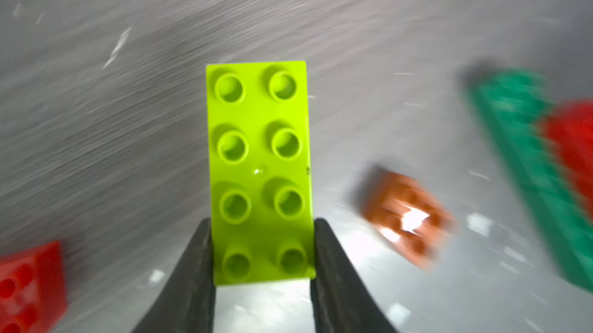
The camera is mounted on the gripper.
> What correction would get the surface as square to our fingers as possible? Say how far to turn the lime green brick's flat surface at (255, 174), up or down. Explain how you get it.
Normal (right, down, forward): [0.17, 0.22, -0.96]
Fingers: [-0.11, -0.68, 0.73]
Result: Turn it down by 30°.
